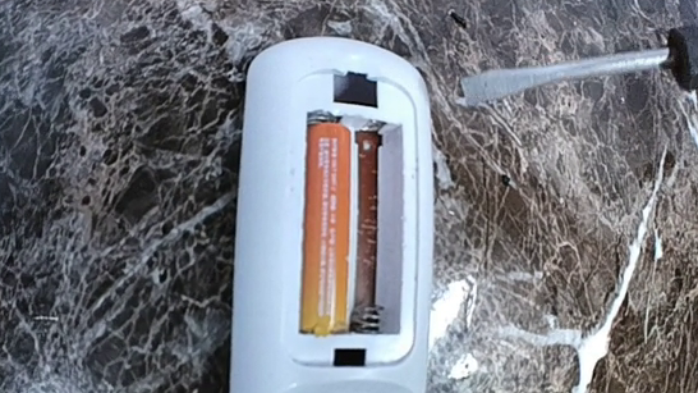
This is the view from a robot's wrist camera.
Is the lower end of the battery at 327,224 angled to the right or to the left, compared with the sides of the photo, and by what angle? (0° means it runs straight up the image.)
1° left.
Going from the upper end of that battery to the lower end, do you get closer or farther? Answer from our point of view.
Closer.
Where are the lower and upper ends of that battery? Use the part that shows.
324,335 and 328,113
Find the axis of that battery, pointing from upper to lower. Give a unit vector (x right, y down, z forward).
(-0.01, 0.98, -0.20)
